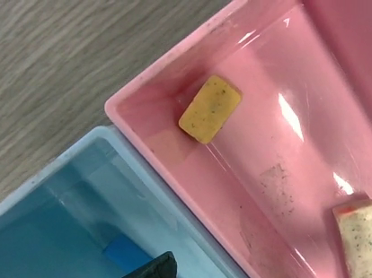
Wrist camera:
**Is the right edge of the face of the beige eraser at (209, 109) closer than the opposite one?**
No.

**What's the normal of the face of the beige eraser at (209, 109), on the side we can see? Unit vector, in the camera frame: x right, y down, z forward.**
x=0.08, y=0.07, z=-0.99

